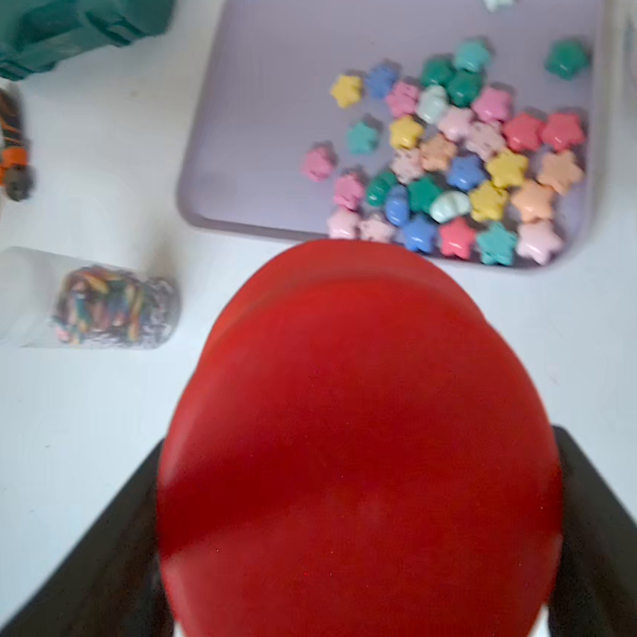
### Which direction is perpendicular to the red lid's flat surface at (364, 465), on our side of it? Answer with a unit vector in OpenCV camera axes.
[0.00, 0.18, -0.98]

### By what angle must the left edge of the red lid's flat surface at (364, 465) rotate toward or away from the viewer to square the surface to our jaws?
turn it away from the viewer by 3 deg

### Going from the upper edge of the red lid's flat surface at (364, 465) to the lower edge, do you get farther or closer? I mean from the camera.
farther

